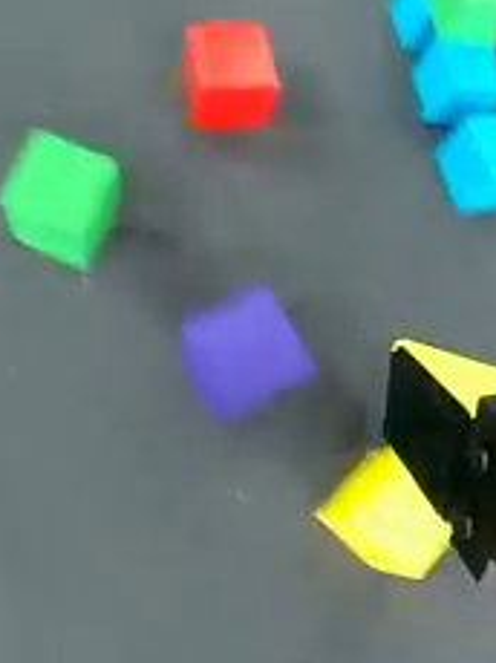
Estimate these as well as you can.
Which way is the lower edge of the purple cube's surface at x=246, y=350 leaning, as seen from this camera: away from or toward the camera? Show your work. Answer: Normal (right, down, forward): x=0.18, y=-0.24, z=-0.95
Result: Toward the camera.
